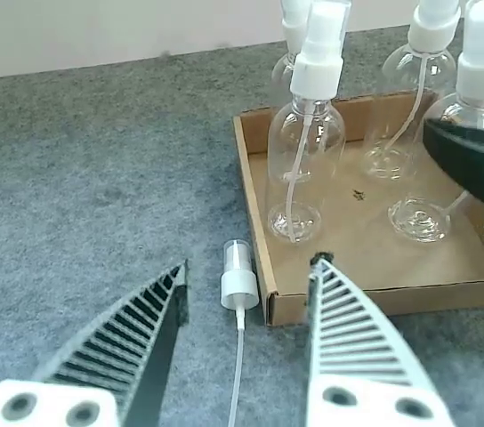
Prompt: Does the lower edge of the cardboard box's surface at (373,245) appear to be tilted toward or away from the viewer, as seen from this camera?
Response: Toward.

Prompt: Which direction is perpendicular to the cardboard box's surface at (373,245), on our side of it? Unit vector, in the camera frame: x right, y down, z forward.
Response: (-0.03, -0.62, -0.79)

